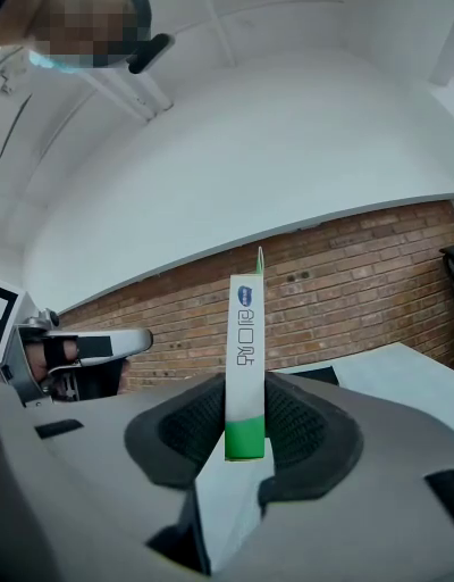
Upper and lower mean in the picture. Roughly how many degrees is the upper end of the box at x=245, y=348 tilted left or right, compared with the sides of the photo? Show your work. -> Ends: upper x=248, y=249; lower x=242, y=460
Result: 2 degrees right.
